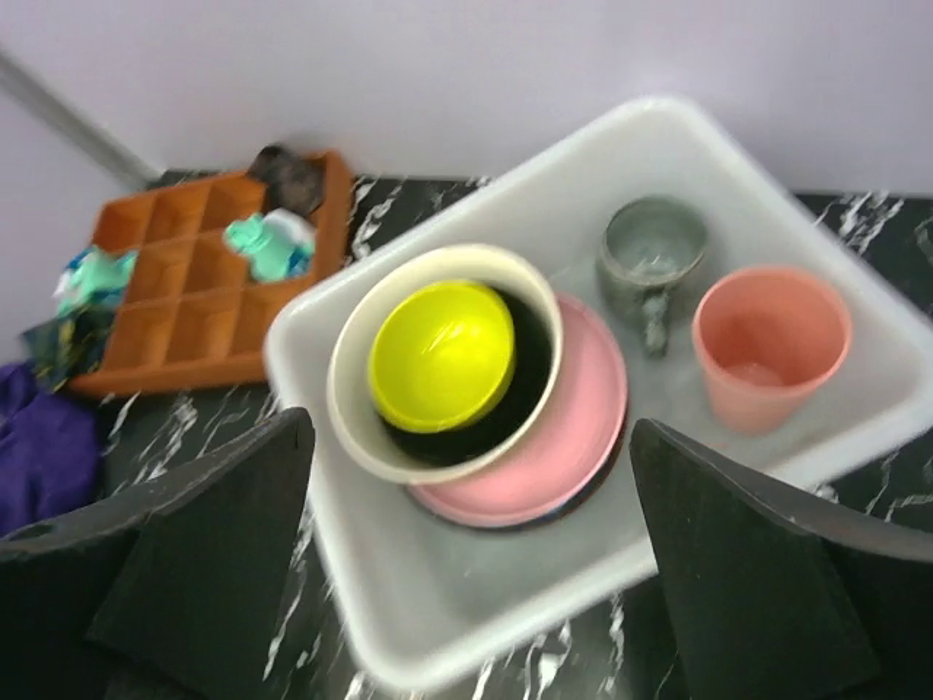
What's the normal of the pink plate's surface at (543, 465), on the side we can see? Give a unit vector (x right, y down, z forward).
[-0.23, -0.36, -0.90]
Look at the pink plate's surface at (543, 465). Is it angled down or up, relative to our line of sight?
up
